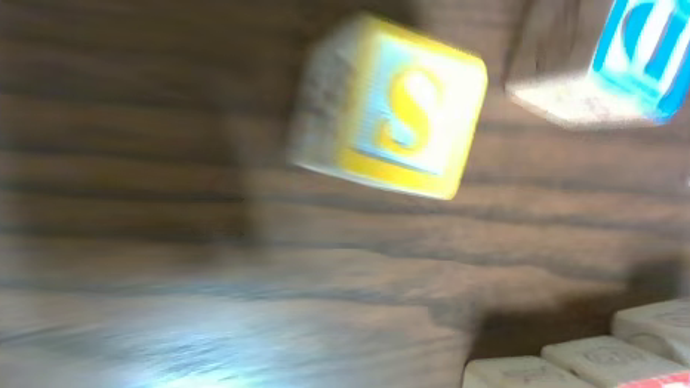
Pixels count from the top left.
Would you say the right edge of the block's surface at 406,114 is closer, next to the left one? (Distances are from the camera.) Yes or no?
No
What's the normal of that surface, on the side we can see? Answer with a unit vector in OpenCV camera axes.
[0.37, 0.07, -0.93]
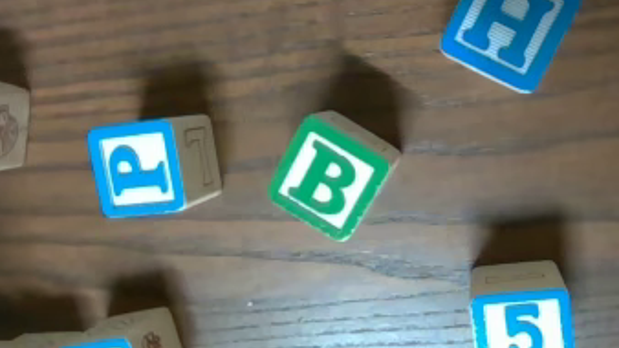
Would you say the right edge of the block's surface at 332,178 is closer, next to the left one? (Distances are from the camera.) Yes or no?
Yes
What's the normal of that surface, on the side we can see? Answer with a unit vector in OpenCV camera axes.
[-0.26, 0.14, -0.96]
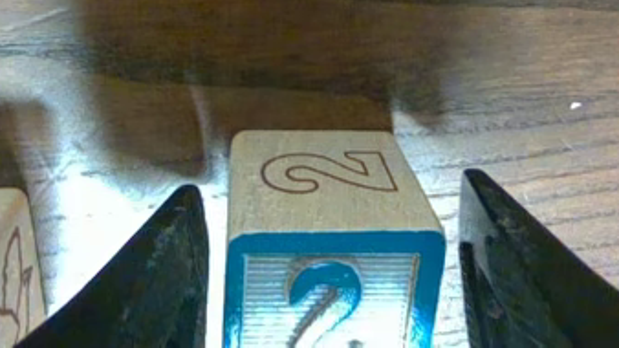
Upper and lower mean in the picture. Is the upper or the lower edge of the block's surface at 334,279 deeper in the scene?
The lower edge
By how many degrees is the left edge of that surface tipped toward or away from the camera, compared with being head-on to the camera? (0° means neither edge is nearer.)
8° toward the camera
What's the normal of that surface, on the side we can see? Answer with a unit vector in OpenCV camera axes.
[0.07, 0.49, -0.87]
